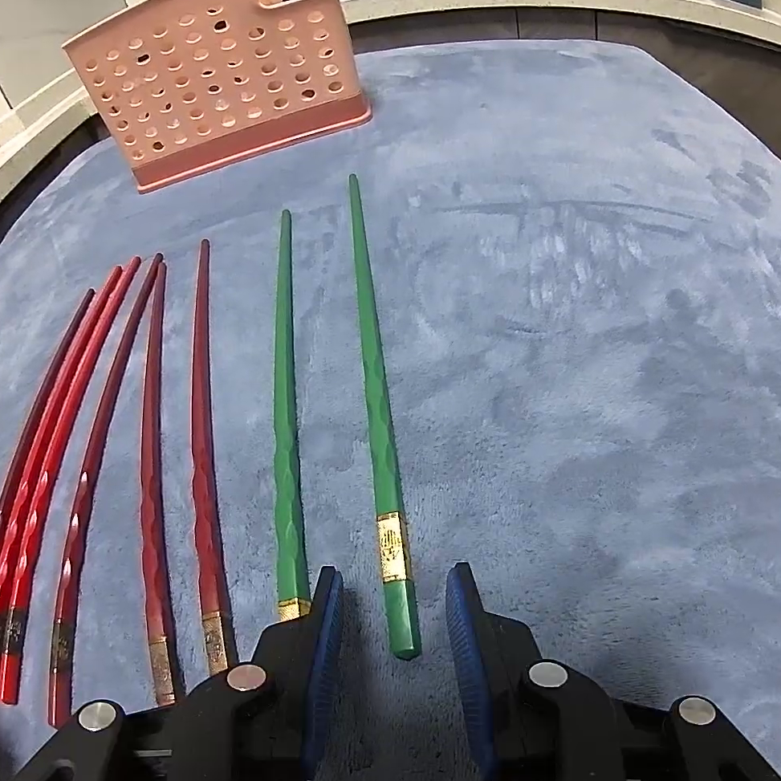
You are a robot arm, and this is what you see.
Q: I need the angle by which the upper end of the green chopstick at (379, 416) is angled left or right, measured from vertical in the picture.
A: Left by 7 degrees.
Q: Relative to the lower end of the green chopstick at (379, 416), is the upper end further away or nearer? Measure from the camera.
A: Further away.
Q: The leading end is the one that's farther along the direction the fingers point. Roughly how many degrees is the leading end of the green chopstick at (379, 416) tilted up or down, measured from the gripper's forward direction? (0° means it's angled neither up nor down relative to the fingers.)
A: Up by 44 degrees.
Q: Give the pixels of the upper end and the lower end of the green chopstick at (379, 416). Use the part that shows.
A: (352, 174) and (407, 659)
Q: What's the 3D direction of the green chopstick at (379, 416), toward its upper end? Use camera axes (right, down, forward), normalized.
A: x=-0.10, y=-0.77, z=0.63
